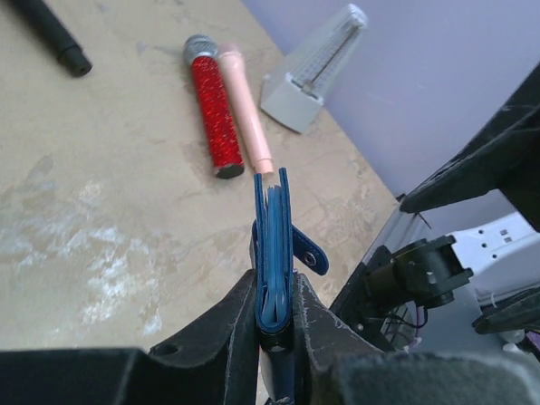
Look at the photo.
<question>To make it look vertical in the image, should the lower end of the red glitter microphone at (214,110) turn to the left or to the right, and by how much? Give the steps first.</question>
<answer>Ends: lower (232,177); upper (195,35)
Result: Turn it left by 14°.</answer>
